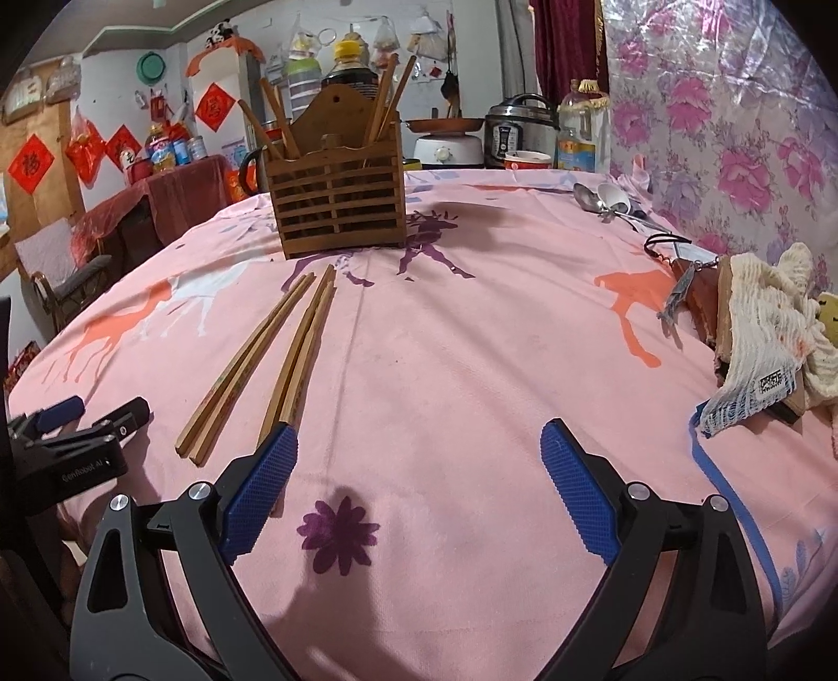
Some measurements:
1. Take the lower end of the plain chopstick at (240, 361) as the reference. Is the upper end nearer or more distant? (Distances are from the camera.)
more distant
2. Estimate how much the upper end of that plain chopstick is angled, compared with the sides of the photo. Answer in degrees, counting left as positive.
-37
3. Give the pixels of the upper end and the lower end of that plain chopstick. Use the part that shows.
(313, 275) and (178, 453)
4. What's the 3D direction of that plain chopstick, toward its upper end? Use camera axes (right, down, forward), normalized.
x=0.14, y=-0.60, z=0.78
